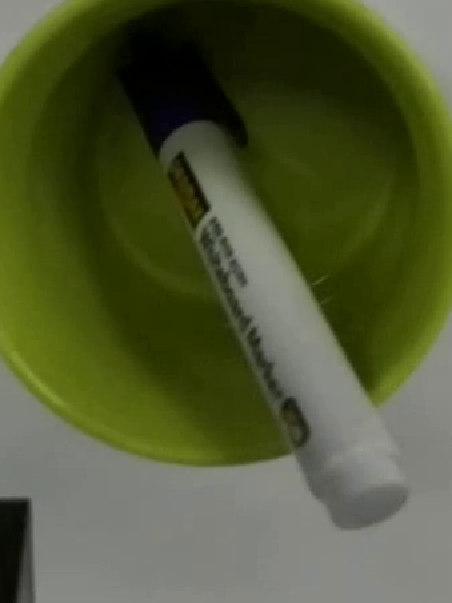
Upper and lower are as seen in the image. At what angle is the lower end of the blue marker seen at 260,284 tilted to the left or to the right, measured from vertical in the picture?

26 degrees right

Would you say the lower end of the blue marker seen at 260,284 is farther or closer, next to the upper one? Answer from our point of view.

closer

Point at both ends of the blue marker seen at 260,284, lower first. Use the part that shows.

375,524 and 142,35

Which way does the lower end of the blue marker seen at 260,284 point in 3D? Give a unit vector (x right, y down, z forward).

x=0.29, y=0.66, z=-0.69

